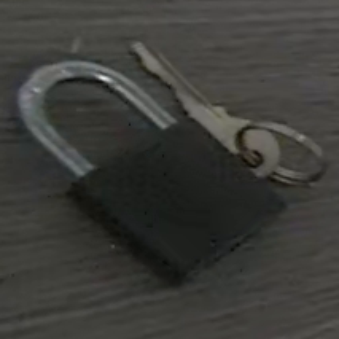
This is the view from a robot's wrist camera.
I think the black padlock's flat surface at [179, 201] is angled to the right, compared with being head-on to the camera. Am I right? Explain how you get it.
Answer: Normal (right, down, forward): [0.30, -0.42, -0.86]
Result: yep
